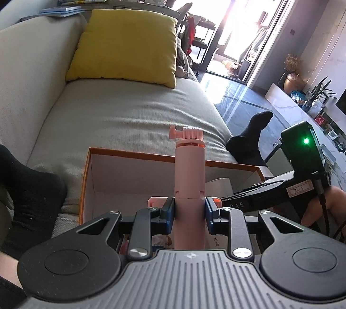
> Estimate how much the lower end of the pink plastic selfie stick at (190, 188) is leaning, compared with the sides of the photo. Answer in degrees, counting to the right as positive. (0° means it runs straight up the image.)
-1
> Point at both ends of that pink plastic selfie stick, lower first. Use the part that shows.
(190, 249) and (191, 125)
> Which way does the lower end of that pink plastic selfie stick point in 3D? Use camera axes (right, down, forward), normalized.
x=-0.03, y=0.99, z=-0.16
